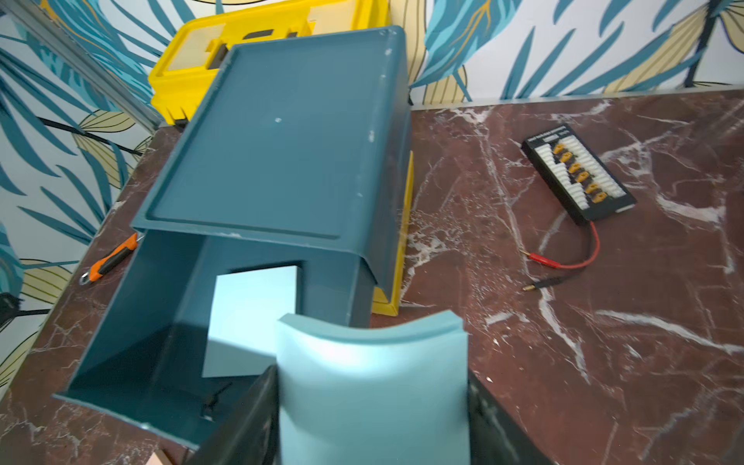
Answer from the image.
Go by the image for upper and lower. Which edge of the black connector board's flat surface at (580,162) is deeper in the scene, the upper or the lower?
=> The upper edge
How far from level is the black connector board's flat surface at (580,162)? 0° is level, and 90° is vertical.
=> 2°
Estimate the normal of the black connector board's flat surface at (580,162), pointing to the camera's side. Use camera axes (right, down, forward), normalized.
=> (-0.21, -0.40, -0.89)
